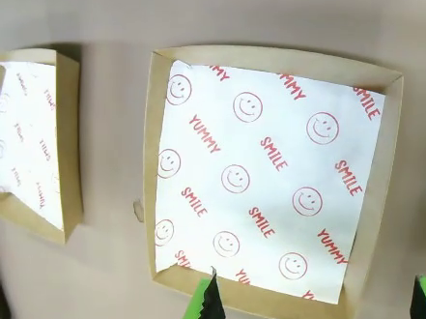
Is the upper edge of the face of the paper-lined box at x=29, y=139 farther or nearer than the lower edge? Nearer.
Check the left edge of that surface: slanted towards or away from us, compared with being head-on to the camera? Away.
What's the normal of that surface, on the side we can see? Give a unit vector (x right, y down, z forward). x=-0.42, y=0.22, z=-0.88
